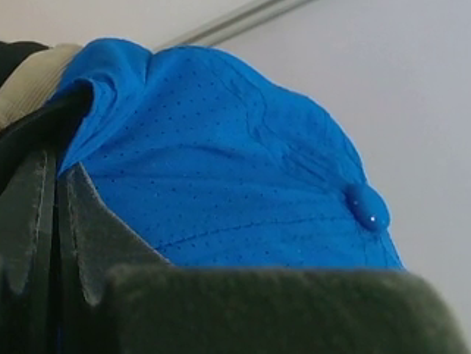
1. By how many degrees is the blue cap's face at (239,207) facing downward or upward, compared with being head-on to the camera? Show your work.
Normal (right, down, forward): x=0.51, y=-0.36, z=-0.78
Result: 22° upward
